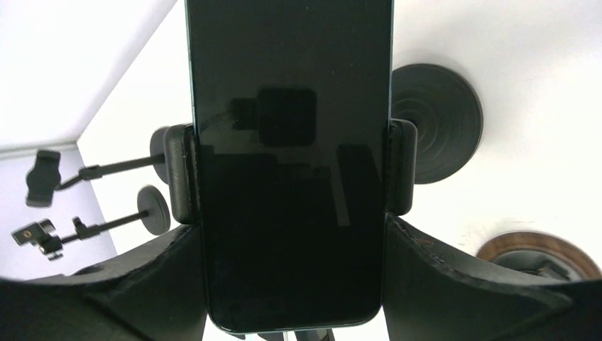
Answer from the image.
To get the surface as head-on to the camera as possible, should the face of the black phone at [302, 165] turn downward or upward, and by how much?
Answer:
Turn it 7° upward.
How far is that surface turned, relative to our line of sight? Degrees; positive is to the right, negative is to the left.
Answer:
4
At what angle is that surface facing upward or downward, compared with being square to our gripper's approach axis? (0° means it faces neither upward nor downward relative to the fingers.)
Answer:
43° upward.
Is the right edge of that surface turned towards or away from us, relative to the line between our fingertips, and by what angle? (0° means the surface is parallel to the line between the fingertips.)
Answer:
3° away from us.
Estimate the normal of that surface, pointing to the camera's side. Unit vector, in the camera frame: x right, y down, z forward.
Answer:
[0.06, 0.15, -0.99]
